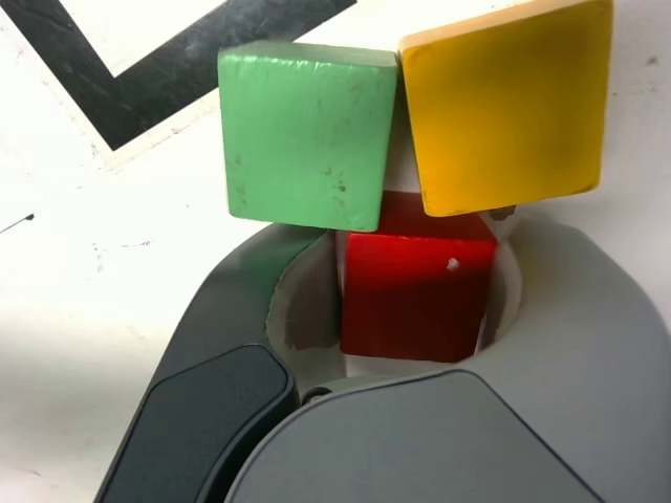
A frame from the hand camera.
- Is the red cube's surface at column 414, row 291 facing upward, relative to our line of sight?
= no
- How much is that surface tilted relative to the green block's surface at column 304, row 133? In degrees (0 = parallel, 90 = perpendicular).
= 2 degrees
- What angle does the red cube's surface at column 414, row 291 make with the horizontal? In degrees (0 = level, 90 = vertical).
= 6 degrees
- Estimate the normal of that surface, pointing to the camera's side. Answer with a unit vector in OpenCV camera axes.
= (-0.10, 0.42, -0.90)
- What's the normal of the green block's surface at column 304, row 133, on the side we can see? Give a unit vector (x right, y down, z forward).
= (-0.11, 0.45, -0.88)
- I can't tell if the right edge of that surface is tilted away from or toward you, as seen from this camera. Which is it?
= toward
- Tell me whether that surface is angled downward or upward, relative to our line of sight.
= down
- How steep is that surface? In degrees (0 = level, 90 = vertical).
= 4 degrees
